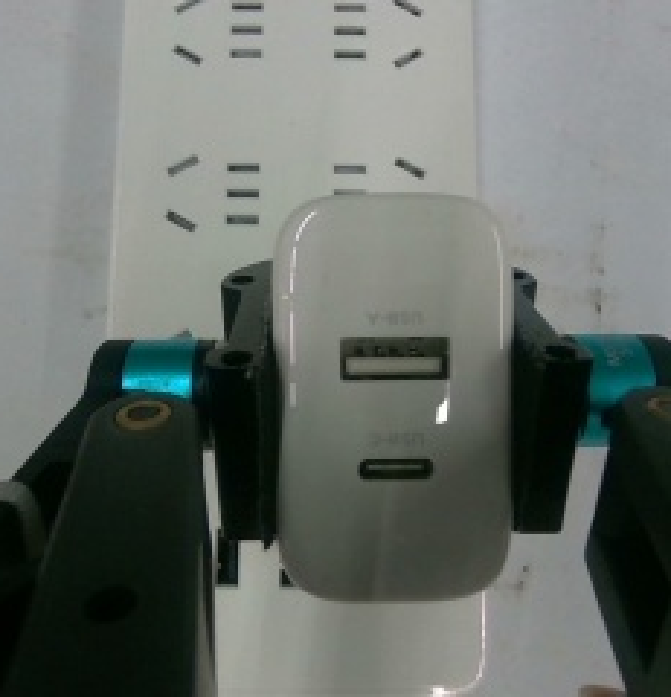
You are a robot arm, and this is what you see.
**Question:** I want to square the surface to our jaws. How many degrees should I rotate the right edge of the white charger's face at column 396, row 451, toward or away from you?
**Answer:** Turn it away from me by 1°

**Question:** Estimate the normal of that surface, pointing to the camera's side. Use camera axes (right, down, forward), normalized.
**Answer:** [0.01, 0.05, -1.00]

